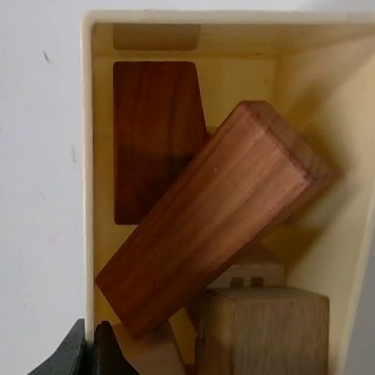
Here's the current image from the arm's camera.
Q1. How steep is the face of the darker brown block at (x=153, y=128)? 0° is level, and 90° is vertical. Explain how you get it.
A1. Normal (right, down, forward): [0.14, -0.05, -0.99]
Up: [-0.60, -0.13, -0.79]
Result: 46°

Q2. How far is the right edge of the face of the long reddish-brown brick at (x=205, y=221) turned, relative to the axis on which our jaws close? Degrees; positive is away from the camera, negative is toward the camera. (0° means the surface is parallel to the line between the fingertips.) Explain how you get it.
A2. Normal (right, down, forward): [-0.56, -0.03, -0.83]
Line between the fingertips: [0.99, 0.03, 0.16]
Result: -43

